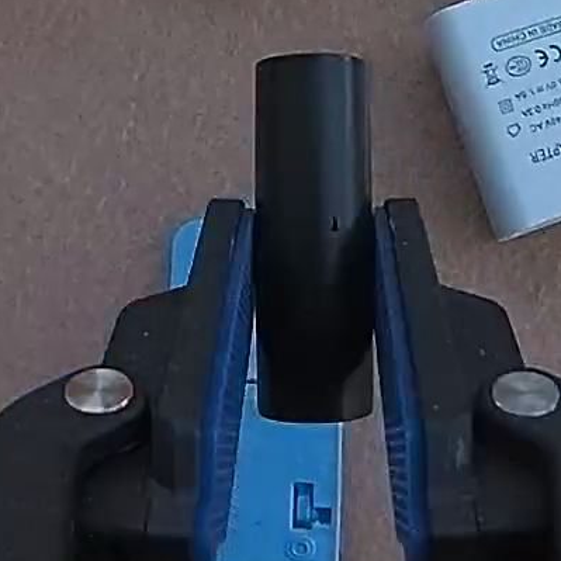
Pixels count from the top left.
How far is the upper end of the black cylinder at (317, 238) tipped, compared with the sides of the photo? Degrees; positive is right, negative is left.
2
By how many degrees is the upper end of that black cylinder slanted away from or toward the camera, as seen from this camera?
Toward by 5°
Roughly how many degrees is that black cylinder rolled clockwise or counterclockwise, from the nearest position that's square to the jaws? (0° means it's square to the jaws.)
Clockwise by 2°
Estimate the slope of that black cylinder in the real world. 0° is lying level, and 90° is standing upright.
9°
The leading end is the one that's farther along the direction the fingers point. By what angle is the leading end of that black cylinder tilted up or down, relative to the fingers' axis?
Up by 64°
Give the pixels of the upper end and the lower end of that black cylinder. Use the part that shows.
(322, 54) and (311, 421)
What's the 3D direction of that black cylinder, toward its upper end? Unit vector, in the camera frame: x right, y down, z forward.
(0.03, -0.99, -0.13)
